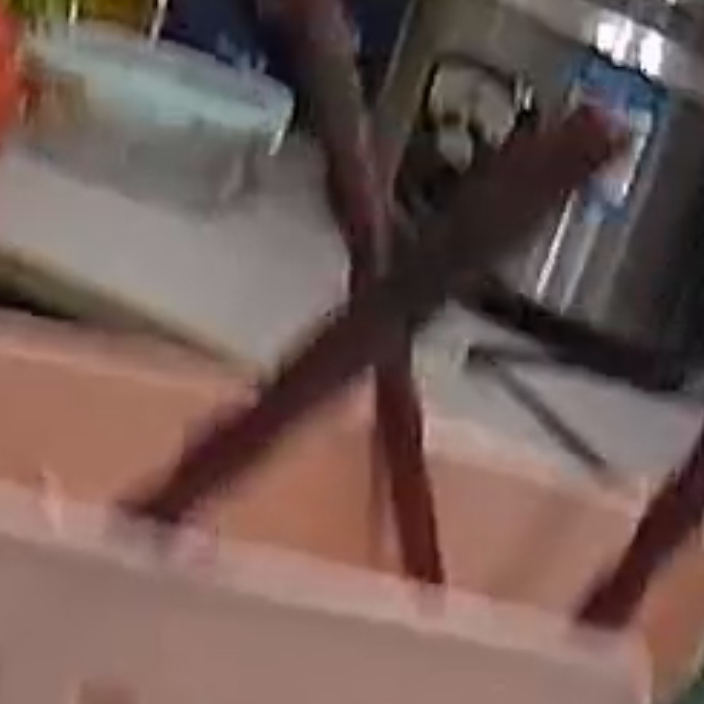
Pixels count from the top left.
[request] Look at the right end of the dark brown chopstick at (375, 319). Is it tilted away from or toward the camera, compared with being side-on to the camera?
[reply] toward
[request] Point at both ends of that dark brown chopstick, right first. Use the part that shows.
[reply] (609, 113) and (138, 530)
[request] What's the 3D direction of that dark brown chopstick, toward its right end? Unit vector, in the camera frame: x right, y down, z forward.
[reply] [0.70, -0.62, -0.36]
